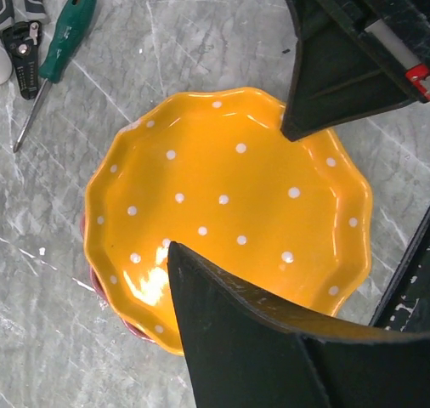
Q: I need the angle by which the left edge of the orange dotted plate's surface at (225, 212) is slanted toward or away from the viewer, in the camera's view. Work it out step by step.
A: Normal (right, down, forward): x=0.06, y=-0.02, z=-1.00
Result: 5 deg toward
